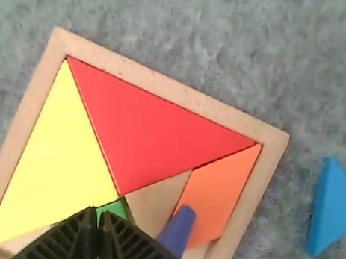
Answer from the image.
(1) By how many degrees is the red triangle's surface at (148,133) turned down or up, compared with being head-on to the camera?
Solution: 2 deg up
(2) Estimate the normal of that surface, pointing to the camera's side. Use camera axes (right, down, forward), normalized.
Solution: x=0.19, y=-0.04, z=-0.98
